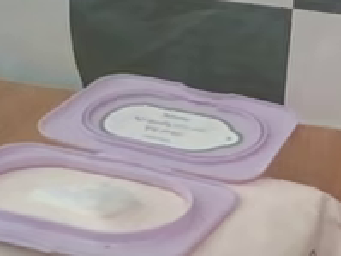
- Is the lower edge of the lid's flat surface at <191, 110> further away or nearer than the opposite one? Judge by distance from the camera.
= Nearer
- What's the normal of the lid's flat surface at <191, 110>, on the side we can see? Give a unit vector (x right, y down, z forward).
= [-0.05, -0.86, -0.51]
